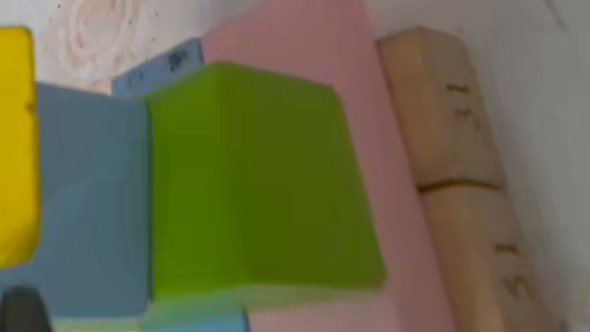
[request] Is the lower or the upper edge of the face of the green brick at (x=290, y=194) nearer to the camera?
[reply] lower
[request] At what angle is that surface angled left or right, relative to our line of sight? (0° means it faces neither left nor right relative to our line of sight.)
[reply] right by 51 deg
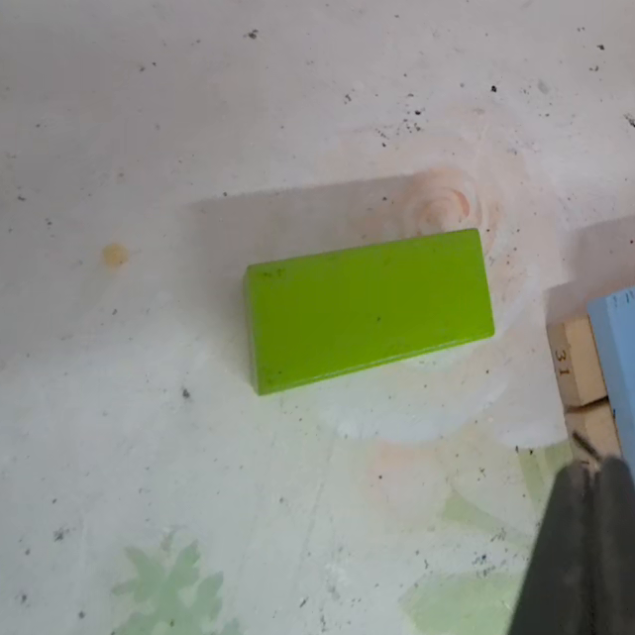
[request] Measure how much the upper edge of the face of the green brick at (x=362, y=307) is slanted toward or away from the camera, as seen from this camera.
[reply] away by 4 deg
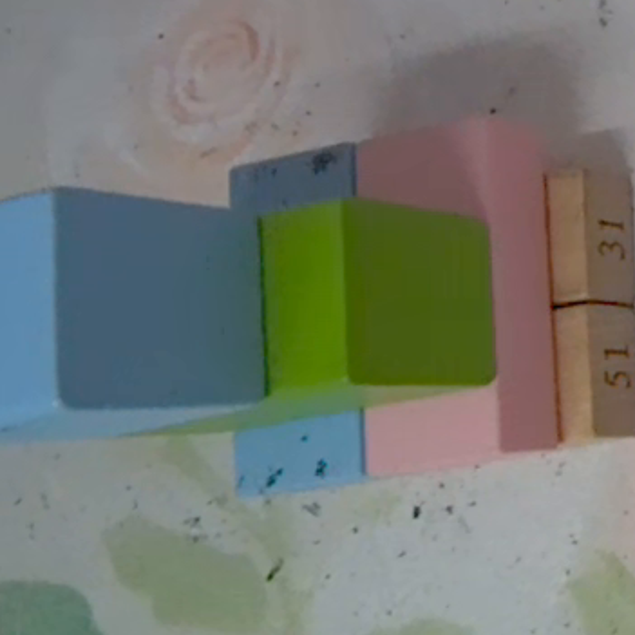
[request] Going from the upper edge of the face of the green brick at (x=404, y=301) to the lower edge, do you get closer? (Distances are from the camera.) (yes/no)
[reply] yes
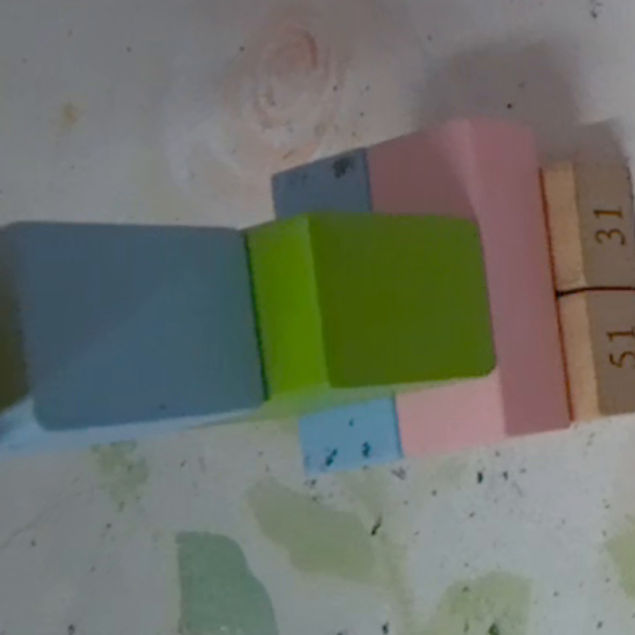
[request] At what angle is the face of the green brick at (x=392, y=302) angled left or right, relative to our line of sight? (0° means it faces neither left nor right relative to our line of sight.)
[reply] right by 34 deg
